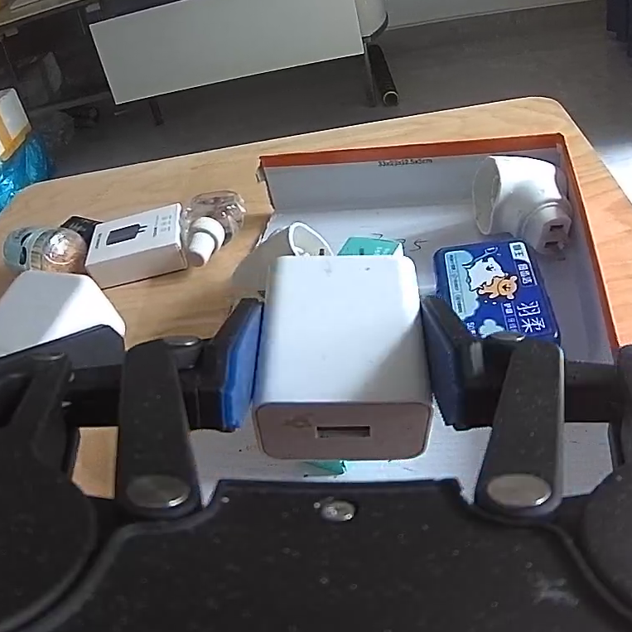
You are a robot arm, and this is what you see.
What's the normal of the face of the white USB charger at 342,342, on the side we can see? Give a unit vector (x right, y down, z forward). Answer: [-0.04, -0.63, -0.77]
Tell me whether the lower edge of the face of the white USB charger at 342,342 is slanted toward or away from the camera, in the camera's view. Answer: Toward
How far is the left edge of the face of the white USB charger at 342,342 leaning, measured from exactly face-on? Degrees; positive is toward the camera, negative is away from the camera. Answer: -1
